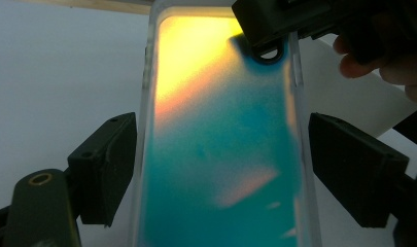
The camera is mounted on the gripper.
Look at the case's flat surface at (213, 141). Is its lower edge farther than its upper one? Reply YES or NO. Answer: NO
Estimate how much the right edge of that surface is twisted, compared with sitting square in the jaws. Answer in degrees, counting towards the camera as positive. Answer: 0
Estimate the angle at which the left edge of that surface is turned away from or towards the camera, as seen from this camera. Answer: Towards by 3 degrees.
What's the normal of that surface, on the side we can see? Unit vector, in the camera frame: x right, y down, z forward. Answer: (0.03, -0.40, -0.92)
